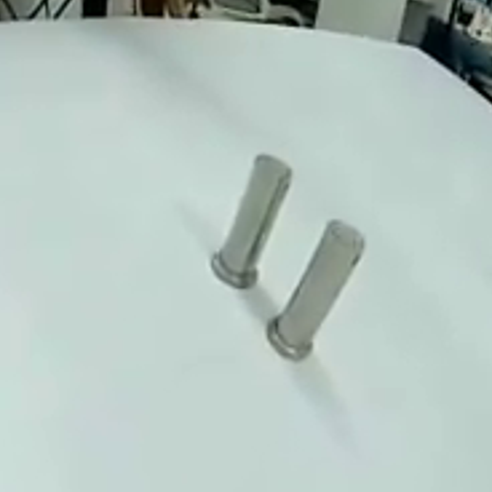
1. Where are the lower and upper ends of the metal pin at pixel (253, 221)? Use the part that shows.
(227, 283) and (277, 159)
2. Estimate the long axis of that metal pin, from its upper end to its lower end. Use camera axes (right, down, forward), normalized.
[-0.37, 0.76, 0.54]
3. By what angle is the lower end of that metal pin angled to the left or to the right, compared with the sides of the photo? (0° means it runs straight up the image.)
22 degrees left
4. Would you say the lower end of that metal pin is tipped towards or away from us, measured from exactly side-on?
away
